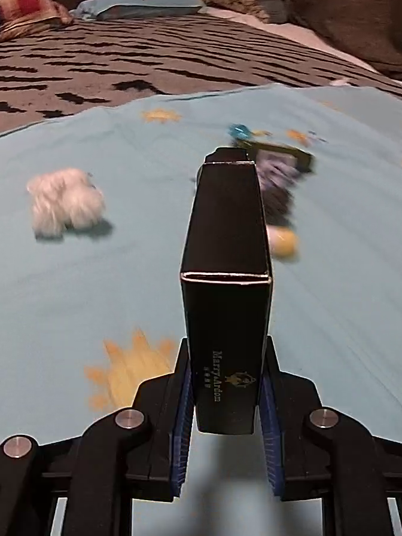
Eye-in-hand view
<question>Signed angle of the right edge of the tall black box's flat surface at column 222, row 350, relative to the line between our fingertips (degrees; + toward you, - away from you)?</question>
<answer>6</answer>
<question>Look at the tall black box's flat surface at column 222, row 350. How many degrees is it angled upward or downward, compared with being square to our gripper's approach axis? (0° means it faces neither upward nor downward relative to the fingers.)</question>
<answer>20° down</answer>
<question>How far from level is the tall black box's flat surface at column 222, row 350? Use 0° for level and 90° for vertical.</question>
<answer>83°</answer>
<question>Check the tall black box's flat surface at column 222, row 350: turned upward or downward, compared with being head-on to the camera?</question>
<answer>down</answer>
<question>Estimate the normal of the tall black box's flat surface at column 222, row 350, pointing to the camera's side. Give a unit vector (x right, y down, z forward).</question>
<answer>x=-0.16, y=0.60, z=-0.78</answer>
